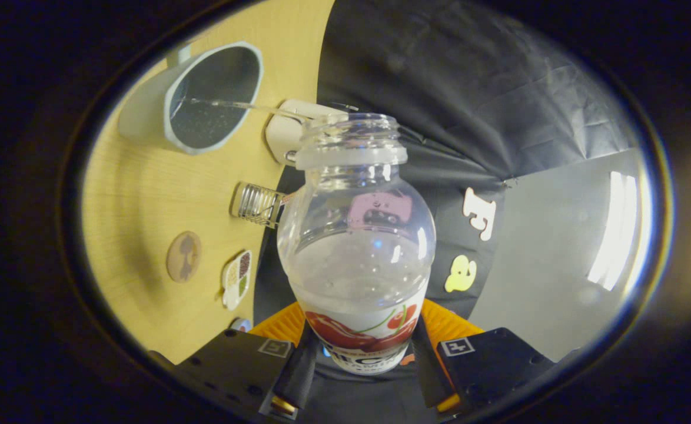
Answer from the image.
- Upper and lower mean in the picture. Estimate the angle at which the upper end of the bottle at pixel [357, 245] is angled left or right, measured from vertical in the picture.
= 7° left
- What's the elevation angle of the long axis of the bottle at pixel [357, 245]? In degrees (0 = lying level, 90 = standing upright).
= 18°
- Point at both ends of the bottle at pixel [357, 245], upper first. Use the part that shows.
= [345, 114] and [375, 374]
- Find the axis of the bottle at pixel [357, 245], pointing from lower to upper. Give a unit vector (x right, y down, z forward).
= x=-0.09, y=-1.00, z=-0.03
